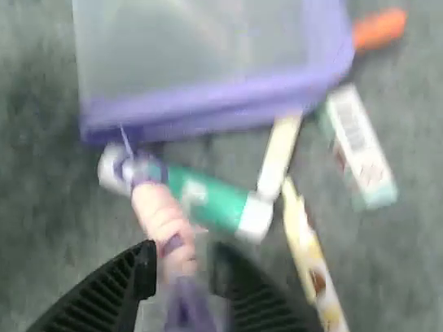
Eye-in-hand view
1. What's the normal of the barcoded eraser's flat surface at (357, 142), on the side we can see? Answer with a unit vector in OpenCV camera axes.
x=0.04, y=-0.28, z=-0.96
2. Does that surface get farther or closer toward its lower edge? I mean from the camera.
closer
